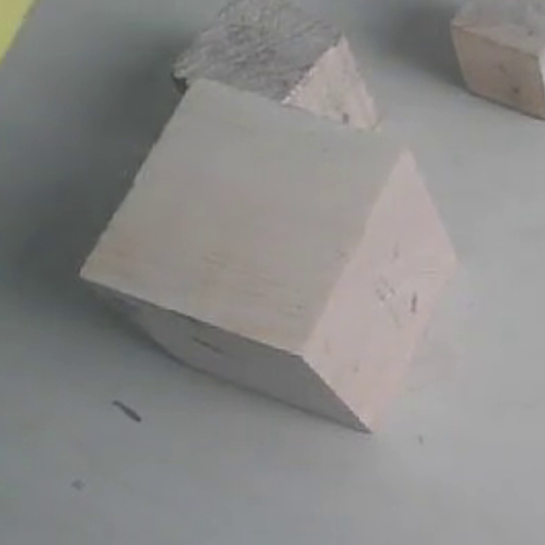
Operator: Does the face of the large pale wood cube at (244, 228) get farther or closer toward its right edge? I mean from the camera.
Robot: Closer
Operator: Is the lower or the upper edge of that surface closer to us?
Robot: The lower edge
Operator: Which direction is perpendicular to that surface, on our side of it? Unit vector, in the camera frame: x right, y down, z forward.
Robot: (-0.36, -0.39, -0.84)
